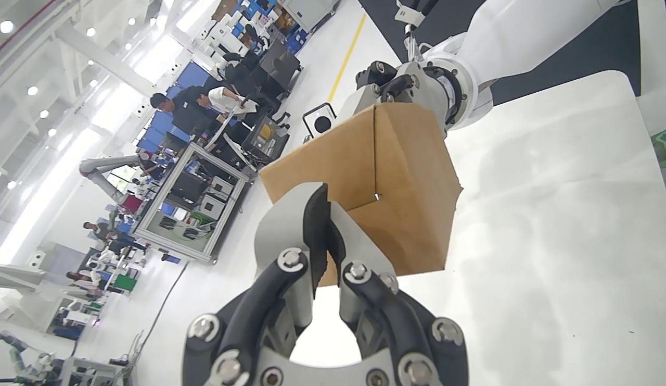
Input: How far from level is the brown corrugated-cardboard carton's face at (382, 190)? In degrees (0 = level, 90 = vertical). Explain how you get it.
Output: Normal (right, down, forward): (-0.33, 0.22, -0.92)
Up: (-0.69, -0.49, -0.54)
Result: 52°
